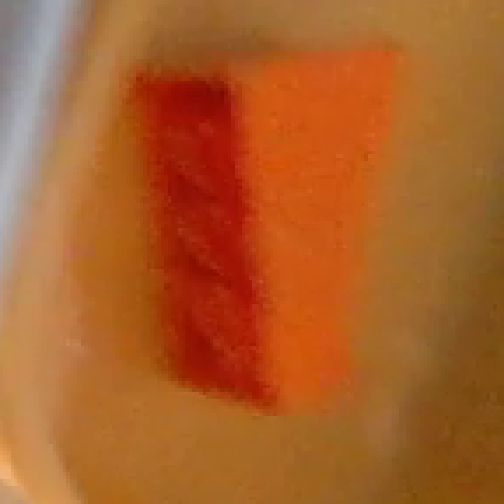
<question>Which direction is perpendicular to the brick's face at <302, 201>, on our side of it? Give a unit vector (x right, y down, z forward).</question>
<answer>[0.64, 0.11, -0.76]</answer>
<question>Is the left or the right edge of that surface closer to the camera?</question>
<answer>the left edge</answer>
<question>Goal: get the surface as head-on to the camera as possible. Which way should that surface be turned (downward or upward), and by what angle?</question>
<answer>turn it upward by 6°</answer>
